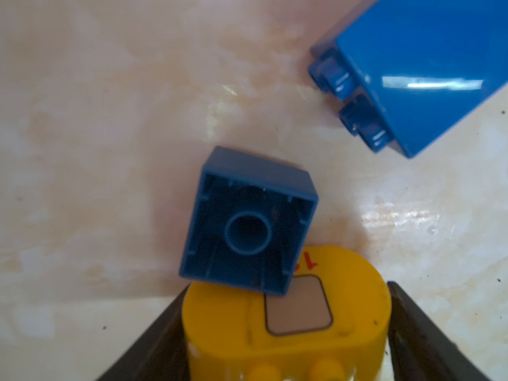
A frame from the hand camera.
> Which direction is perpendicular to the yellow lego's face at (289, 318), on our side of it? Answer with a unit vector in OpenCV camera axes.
[-0.02, -0.87, -0.50]
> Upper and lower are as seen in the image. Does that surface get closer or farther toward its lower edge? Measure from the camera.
Closer
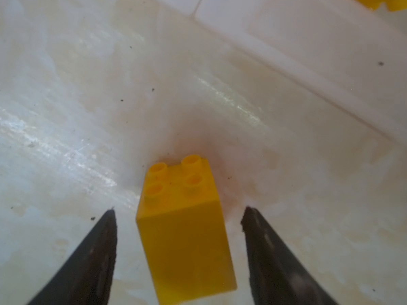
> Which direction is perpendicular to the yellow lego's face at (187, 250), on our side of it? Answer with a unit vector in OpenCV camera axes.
[0.13, 0.40, -0.91]
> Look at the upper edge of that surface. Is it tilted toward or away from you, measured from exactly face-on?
Toward
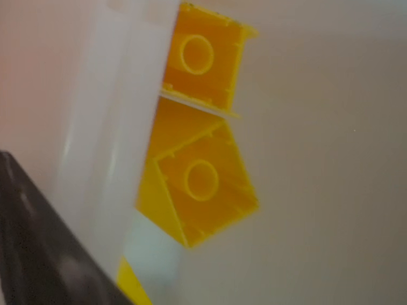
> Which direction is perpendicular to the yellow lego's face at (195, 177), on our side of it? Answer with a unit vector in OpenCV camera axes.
[0.63, 0.28, -0.73]
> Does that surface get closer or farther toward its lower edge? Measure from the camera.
Farther
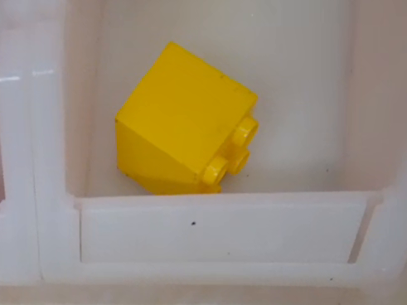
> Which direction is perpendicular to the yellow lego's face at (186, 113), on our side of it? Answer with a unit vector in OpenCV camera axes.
[0.07, -0.52, -0.85]
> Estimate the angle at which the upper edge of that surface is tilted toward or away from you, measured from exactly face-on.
Away by 34°
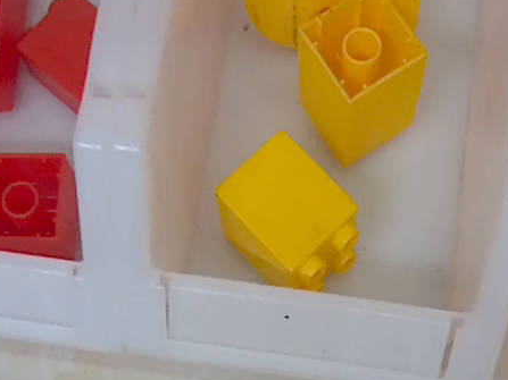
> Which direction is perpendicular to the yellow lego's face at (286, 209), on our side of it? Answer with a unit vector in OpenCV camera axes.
[-0.06, -0.47, -0.88]
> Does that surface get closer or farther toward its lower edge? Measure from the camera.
Closer
